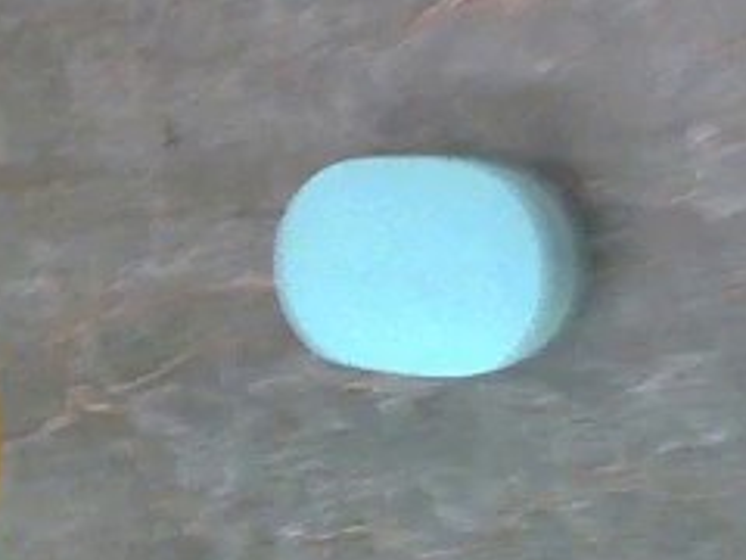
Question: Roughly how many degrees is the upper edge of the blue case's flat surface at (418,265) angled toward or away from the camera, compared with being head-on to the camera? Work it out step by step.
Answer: Normal (right, down, forward): x=-0.51, y=0.08, z=-0.86
Result: 4° toward the camera

